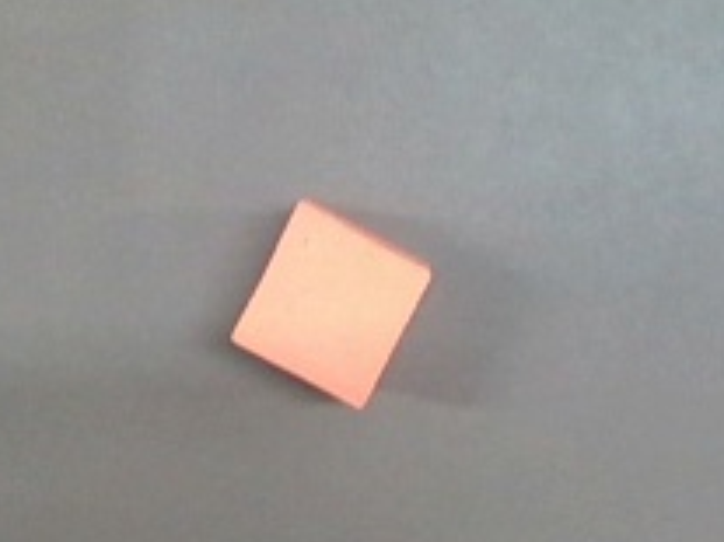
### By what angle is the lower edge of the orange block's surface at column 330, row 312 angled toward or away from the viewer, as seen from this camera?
away by 4 degrees

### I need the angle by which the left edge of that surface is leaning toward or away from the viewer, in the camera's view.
away by 6 degrees

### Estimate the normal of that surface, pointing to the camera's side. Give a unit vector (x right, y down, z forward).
[-0.08, 0.05, -1.00]

